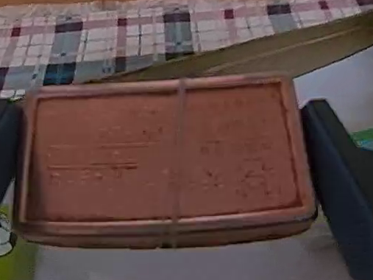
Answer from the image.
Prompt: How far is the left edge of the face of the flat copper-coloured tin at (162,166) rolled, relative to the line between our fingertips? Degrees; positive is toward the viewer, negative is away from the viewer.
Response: -6

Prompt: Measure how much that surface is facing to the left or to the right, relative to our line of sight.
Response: 5 degrees left

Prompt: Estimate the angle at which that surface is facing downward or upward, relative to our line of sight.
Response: 18 degrees up

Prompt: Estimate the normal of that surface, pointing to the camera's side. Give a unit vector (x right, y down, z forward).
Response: (-0.04, -0.36, -0.93)

